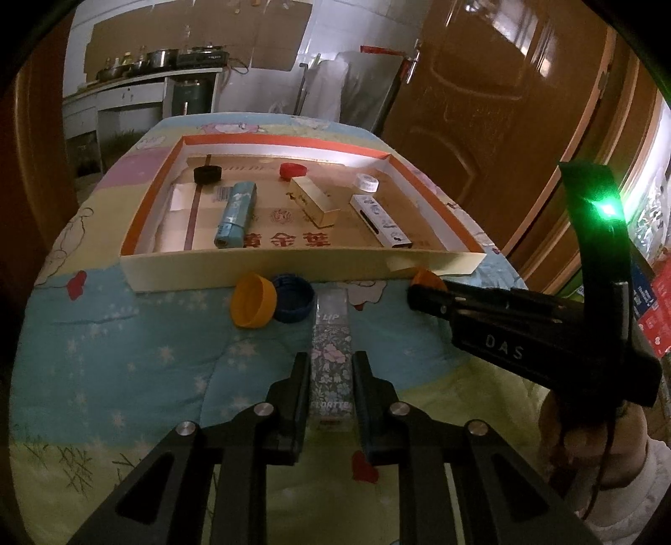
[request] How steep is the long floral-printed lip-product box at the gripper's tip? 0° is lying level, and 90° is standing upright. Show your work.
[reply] Ends: upper [330, 285]; lower [334, 431]
Axis, lower to upper (right, down, forward): (-0.03, -0.63, 0.77)
Up: (0.27, -0.68, -0.68)
Result: 6°
